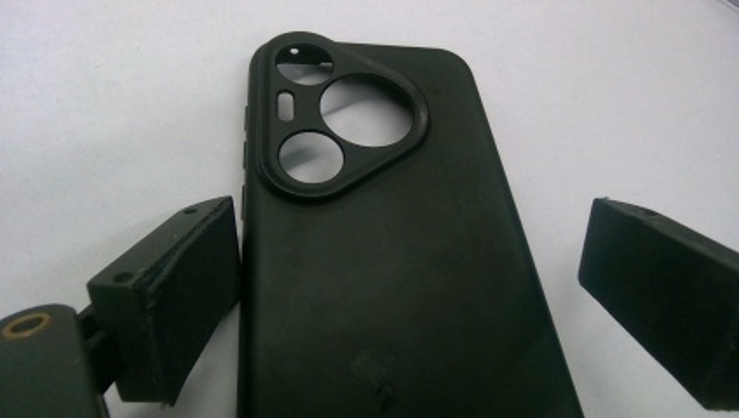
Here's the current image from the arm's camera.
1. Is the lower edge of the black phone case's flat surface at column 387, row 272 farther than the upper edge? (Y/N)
N
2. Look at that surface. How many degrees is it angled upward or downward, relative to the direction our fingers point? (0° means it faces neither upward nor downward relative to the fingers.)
43° up
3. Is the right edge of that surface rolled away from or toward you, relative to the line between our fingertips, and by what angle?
7° away
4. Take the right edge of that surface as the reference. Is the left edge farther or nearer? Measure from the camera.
nearer
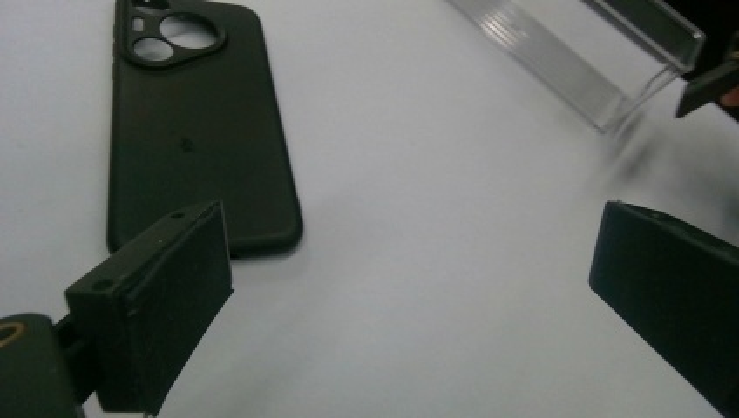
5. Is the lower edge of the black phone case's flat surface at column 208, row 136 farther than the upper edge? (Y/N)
N
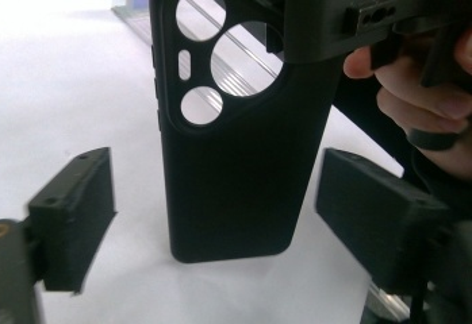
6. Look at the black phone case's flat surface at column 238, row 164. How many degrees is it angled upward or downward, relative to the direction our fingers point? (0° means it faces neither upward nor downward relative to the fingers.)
19° down
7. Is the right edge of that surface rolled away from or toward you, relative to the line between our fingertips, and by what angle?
5° away
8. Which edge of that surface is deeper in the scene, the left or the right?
right
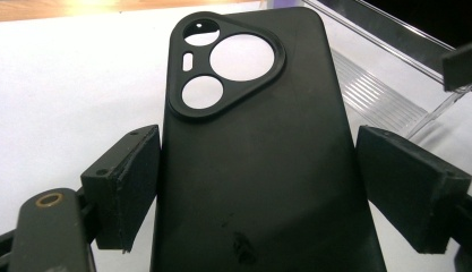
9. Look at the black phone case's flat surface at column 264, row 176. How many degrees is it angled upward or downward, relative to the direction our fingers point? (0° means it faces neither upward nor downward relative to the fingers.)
39° up
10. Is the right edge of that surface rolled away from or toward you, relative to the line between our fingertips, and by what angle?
3° toward
